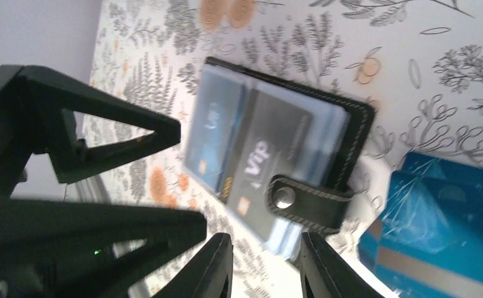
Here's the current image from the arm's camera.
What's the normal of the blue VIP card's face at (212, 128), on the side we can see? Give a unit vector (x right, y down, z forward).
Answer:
[-0.76, 0.00, -0.65]
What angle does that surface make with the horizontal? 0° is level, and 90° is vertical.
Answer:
3 degrees
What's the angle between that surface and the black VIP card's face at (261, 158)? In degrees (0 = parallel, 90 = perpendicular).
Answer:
1 degree
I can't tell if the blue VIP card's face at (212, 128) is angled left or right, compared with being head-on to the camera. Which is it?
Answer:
left
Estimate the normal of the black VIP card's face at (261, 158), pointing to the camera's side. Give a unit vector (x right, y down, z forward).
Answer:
[-0.76, -0.02, -0.65]
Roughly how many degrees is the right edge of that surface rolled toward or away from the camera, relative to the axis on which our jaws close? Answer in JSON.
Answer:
{"direction": "toward", "degrees": 42}
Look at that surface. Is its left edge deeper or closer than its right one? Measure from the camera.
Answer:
deeper
